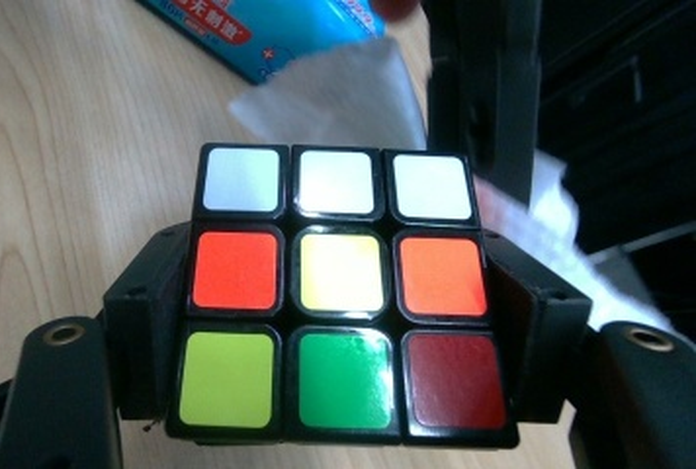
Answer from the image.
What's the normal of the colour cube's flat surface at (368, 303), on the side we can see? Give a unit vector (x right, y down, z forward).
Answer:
[0.11, -0.49, -0.87]
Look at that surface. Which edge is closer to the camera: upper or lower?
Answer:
Lower.
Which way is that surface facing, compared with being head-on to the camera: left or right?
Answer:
Right.
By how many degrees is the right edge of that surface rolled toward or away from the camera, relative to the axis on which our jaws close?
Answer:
2° toward.
